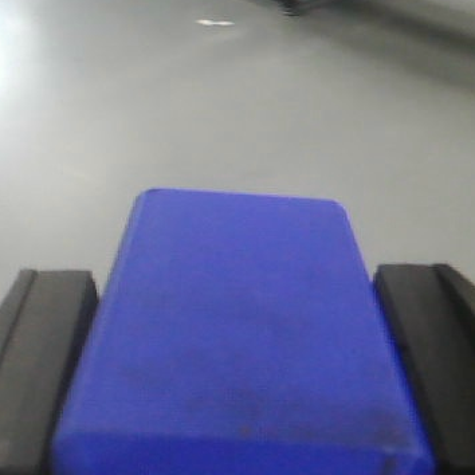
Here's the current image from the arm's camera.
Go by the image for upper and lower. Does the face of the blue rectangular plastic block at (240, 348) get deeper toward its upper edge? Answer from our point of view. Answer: Yep.
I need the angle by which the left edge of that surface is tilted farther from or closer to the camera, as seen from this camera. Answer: Closer by 3 degrees.
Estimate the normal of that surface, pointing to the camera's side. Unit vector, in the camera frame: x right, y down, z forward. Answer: x=0.04, y=-0.84, z=-0.54
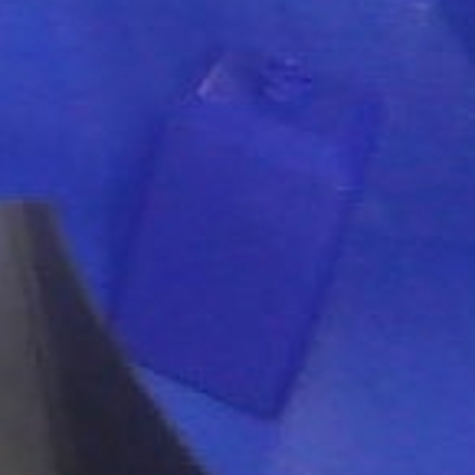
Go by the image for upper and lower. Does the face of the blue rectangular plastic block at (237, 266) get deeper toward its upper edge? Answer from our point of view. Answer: Nope.
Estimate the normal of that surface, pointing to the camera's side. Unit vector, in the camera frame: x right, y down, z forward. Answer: x=-0.22, y=0.56, z=-0.80
